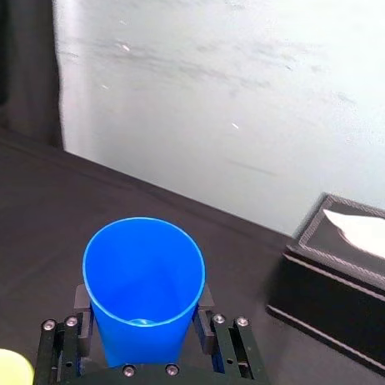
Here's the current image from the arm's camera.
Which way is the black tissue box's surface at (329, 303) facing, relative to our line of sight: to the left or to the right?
Left.
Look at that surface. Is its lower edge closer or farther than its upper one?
Farther.
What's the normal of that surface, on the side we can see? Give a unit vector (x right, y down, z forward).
(-0.53, 0.43, -0.73)
